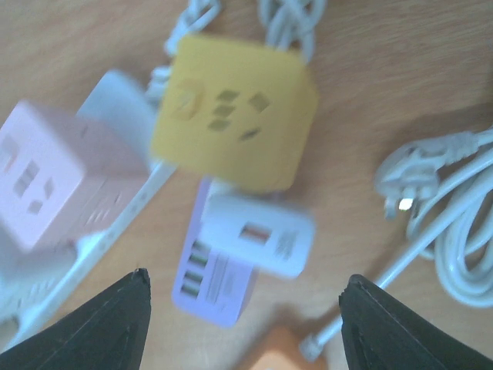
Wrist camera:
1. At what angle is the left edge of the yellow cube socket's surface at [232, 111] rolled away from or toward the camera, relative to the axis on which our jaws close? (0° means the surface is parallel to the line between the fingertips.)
17 deg away from the camera
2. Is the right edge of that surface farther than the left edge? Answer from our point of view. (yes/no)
No
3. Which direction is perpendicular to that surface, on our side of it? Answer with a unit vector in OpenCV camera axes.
x=-0.29, y=0.02, z=-0.96
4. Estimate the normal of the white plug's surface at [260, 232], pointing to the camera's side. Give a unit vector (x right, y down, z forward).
x=-0.24, y=0.05, z=-0.97
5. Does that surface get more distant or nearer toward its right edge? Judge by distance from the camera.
Nearer
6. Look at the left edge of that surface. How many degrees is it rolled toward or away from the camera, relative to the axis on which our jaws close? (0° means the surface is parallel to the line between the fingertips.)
14 deg away from the camera
